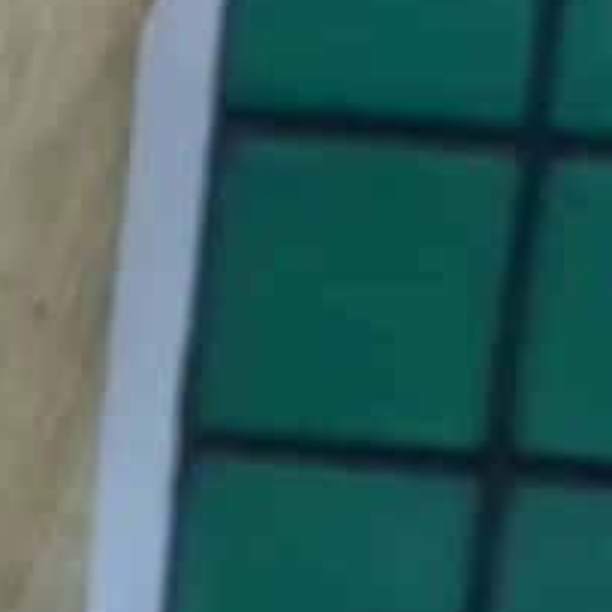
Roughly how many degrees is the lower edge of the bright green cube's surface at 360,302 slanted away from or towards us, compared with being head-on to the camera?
Towards by 5 deg.
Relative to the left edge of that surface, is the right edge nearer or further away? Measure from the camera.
Further away.
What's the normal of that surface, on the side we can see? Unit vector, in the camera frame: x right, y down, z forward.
x=0.17, y=-0.09, z=-0.98
